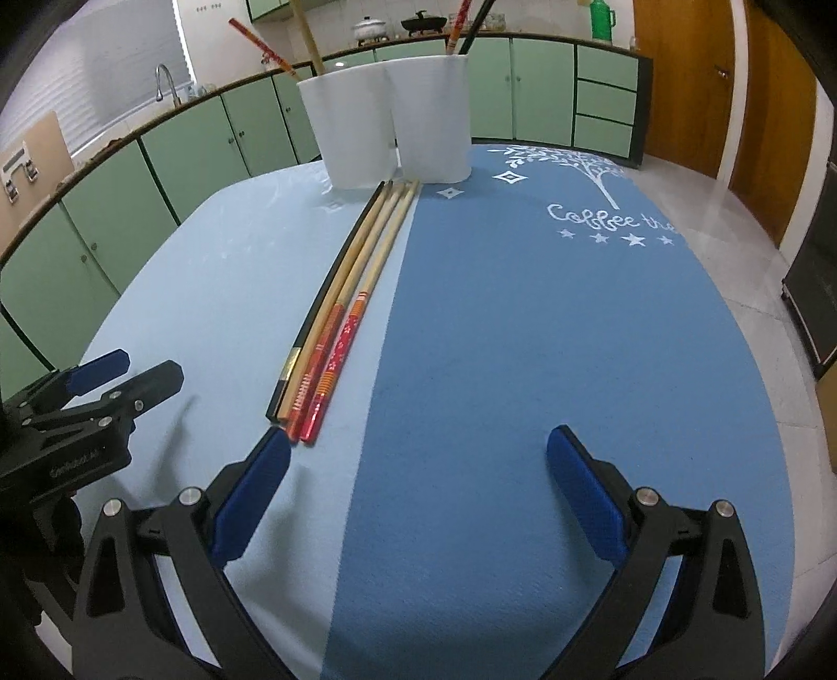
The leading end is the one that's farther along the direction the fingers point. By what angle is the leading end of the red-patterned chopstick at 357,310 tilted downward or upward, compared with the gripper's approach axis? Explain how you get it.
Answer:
Ends: upper 417,181; lower 306,443
Axis, lower to upper (right, down, forward): x=0.19, y=-0.78, z=0.60
Fingers: x=0.00, y=-0.25, z=0.97
Result: 38 degrees up
